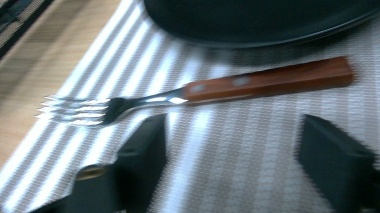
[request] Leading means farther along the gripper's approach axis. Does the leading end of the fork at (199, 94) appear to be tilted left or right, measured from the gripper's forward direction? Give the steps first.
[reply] Ends: left (37, 121); right (352, 68)
Axis, right to left (right, down, forward): [-0.90, 0.14, 0.41]
Fingers: [0.09, -0.25, 0.96]
Result: left
